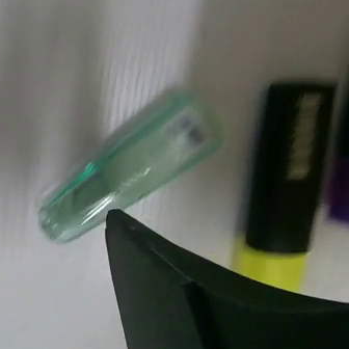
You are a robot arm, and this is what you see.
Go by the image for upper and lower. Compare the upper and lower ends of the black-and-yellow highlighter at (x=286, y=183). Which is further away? Lower.
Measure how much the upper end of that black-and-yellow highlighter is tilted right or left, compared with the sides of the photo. Right by 13°.
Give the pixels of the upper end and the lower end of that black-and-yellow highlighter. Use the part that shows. (x=309, y=80) and (x=263, y=283)
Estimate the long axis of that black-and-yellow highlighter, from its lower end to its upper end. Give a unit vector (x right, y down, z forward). [0.12, -0.95, -0.29]
